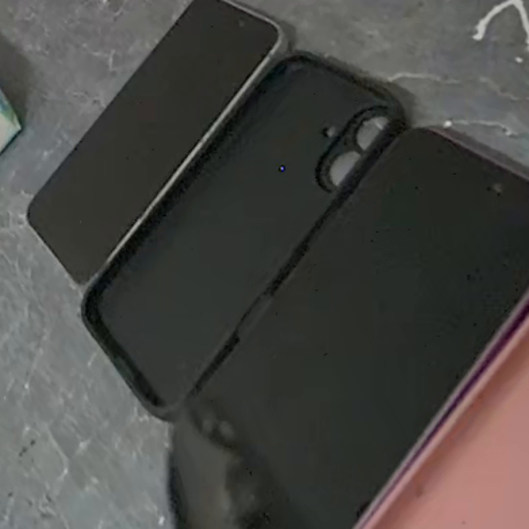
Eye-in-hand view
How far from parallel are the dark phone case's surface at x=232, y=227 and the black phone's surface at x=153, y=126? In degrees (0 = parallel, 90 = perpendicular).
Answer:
1 deg
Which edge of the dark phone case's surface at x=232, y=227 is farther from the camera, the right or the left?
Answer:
the left edge
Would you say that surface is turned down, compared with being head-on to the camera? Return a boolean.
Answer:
false
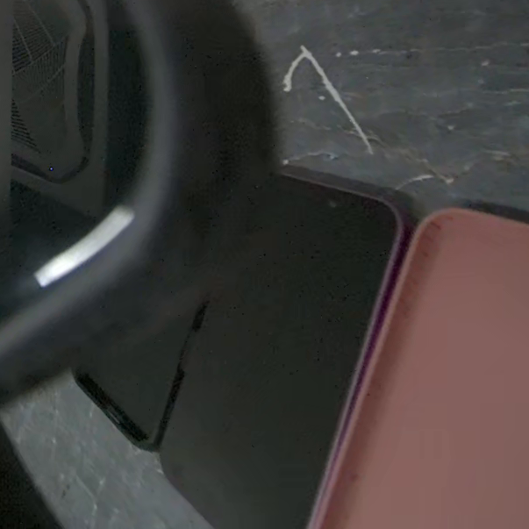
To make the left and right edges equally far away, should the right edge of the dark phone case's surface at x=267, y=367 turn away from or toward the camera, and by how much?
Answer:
turn it 38 deg away from the camera
